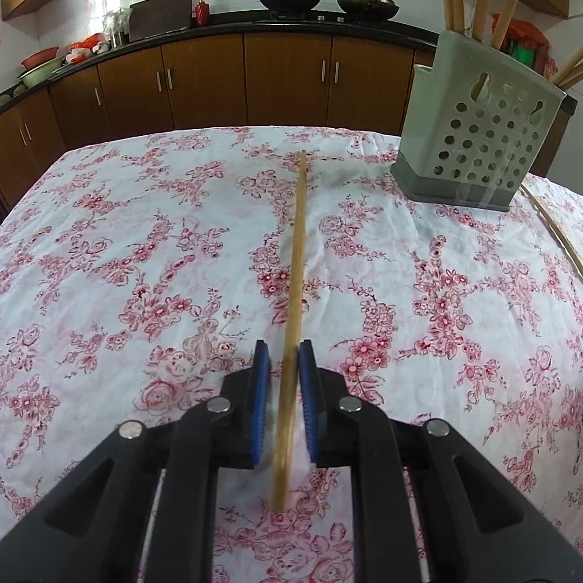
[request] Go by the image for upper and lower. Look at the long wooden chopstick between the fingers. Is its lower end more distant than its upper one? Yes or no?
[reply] no
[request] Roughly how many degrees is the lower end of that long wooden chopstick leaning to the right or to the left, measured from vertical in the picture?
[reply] left by 4 deg
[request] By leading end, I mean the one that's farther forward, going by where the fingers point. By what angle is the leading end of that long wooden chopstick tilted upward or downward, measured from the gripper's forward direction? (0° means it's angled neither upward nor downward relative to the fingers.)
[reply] up by 36 deg
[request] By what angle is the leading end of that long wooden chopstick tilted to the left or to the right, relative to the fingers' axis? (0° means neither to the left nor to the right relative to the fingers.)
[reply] right by 6 deg
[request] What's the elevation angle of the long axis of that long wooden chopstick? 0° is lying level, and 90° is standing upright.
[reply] 0 deg
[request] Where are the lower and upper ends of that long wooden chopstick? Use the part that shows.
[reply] (277, 512) and (303, 149)
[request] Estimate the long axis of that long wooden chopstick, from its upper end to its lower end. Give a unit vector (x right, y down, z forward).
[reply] [-0.06, 0.80, -0.59]
